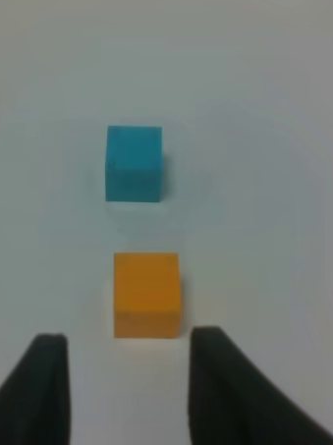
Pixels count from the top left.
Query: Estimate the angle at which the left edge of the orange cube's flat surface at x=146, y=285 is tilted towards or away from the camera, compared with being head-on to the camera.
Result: 4° towards
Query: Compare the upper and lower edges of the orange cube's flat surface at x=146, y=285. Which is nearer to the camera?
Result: lower
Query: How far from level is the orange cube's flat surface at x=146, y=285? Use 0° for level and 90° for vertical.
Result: 2°
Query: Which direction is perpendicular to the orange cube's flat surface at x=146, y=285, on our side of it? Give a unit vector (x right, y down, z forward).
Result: x=0.09, y=-0.57, z=-0.81
